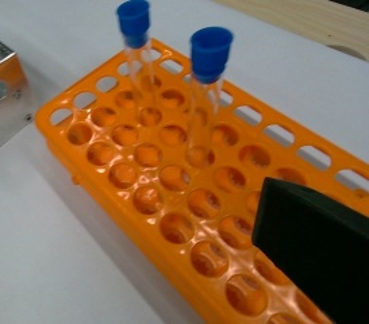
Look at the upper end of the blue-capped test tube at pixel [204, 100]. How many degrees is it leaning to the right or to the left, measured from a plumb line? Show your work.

Ends: upper [213, 27]; lower [195, 166]
Axis, lower to upper (right, down, forward): [0.02, -0.43, -0.90]
Up: [0.12, -0.49, -0.86]
Result: 5 degrees left

